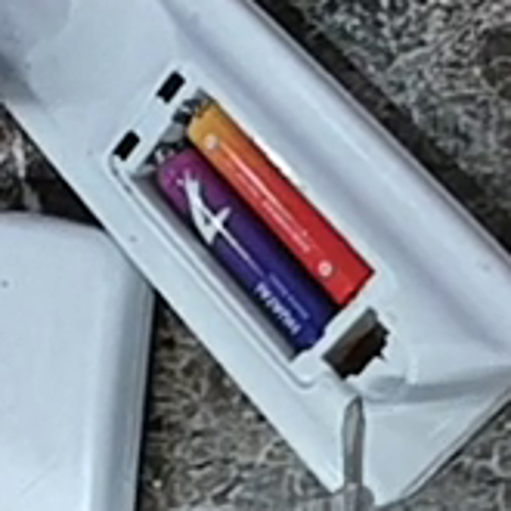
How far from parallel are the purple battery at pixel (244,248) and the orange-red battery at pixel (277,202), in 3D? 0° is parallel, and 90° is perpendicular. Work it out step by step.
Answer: Ends: upper (166,161); lower (322,335)
Axis, lower to upper (right, down, forward): (-0.62, -0.70, 0.35)
Other ends: upper (195,113); lower (359,291)
Other axis, lower to upper: (-0.63, -0.70, 0.34)
Result: 0°
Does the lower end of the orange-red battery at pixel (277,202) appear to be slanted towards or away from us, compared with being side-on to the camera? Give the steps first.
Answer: Ends: lower (359,291); upper (195,113)
Axis, upper to lower (right, down, forward): (0.63, 0.70, -0.34)
Result: Towards
